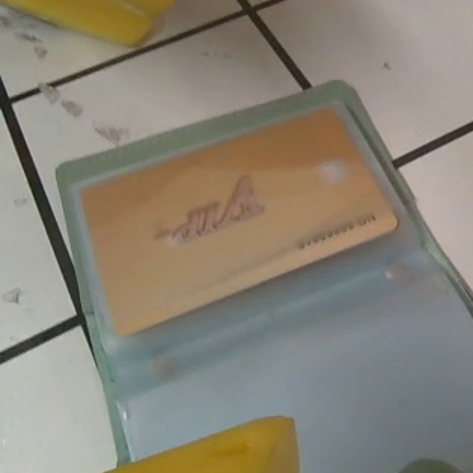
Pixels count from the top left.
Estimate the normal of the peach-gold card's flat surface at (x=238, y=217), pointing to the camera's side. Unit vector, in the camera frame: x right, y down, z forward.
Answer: x=-0.17, y=-0.52, z=-0.84
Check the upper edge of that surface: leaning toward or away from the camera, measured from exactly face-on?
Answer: away from the camera
